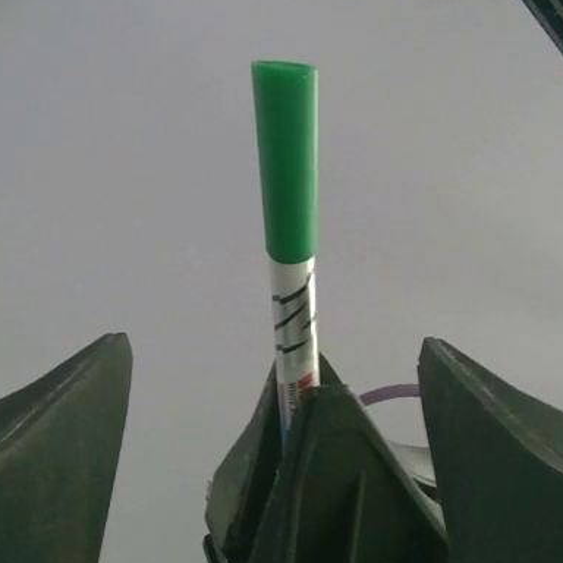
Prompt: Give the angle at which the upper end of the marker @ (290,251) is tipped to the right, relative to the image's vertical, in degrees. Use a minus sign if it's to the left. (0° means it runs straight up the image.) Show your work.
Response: Ends: upper (282,61); lower (298,438)
Result: -2

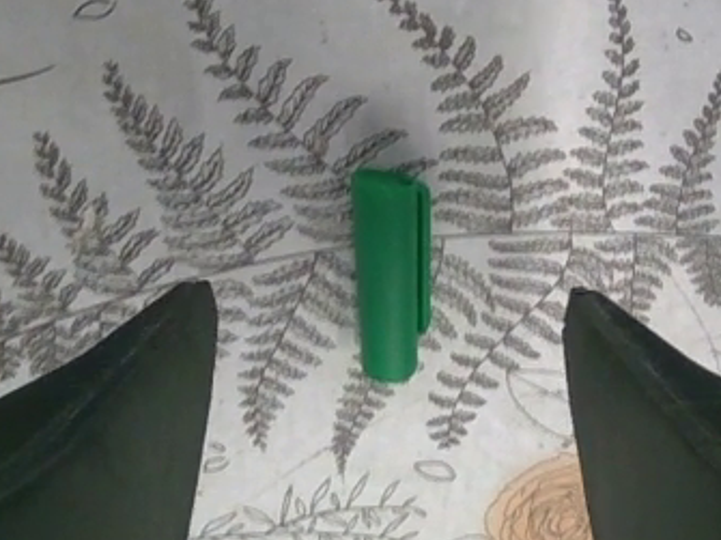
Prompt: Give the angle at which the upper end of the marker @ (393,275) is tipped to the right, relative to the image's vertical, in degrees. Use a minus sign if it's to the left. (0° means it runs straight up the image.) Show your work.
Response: Ends: upper (394,170); lower (392,382)
Result: 1

